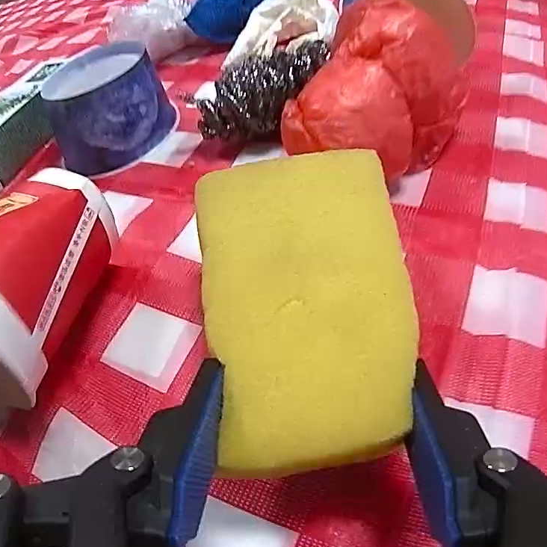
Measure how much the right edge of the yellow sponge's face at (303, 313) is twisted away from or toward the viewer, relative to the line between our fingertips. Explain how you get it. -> Normal (right, down, forward): x=-0.17, y=-0.51, z=-0.84
Line between the fingertips: x=1.00, y=0.00, z=-0.08
Result: 6° toward the viewer
